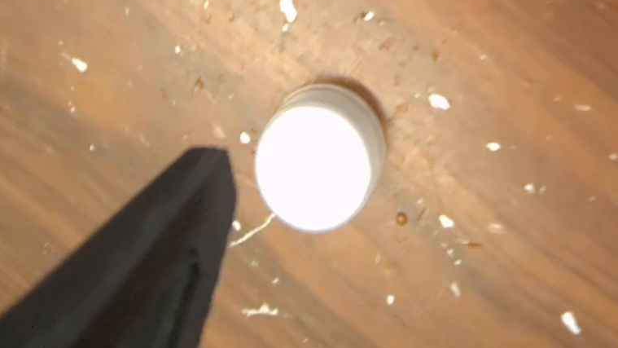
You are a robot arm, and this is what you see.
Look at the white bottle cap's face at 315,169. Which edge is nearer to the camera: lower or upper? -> Upper
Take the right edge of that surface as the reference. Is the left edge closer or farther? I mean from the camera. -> Farther
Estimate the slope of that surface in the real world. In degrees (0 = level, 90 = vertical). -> 6 deg
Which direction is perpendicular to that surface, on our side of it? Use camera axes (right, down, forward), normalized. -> x=-0.24, y=0.37, z=-0.90
